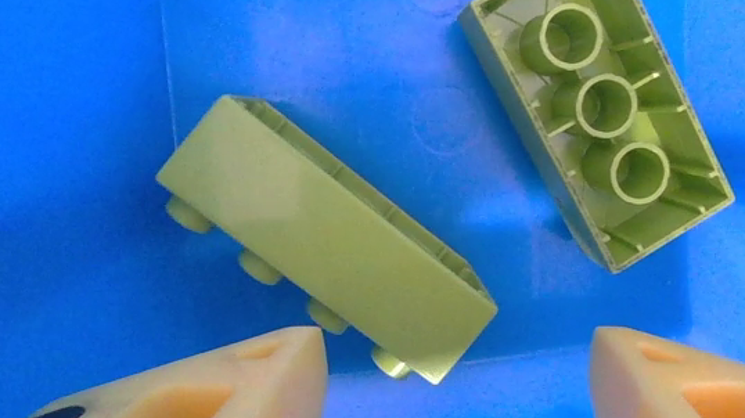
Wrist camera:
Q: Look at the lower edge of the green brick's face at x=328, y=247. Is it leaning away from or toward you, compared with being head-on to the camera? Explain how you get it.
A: Normal (right, down, forward): x=-0.03, y=0.19, z=-0.98
Result: away
